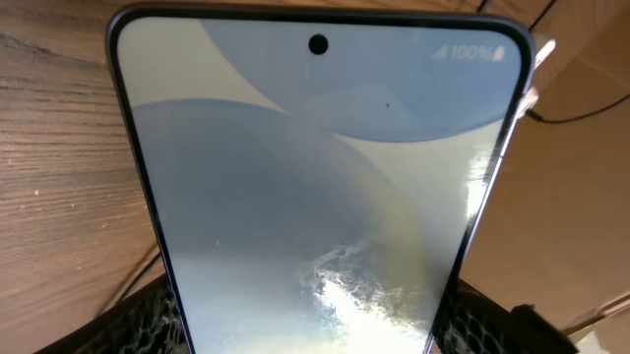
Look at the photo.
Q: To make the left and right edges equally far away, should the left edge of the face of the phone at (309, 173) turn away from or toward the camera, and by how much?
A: Turn it toward the camera by 4 degrees.
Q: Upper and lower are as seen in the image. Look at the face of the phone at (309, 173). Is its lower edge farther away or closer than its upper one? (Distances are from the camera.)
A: Farther away.
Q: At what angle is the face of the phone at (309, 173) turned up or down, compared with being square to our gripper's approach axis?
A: Down by 4 degrees.
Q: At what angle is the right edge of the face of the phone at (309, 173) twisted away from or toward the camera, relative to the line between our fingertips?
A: Toward the camera by 2 degrees.
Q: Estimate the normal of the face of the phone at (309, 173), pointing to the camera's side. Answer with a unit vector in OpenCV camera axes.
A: [-0.04, 0.50, -0.87]
